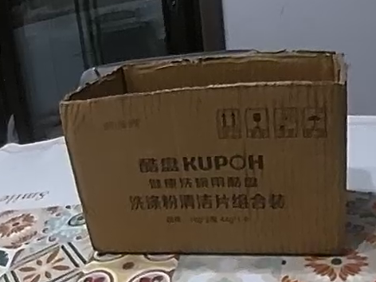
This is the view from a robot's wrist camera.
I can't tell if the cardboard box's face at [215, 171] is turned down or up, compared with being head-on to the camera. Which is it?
Down.
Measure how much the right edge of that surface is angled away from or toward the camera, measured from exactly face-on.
Toward by 14°.
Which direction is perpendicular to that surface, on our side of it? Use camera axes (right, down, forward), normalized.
x=-0.26, y=0.36, z=-0.89
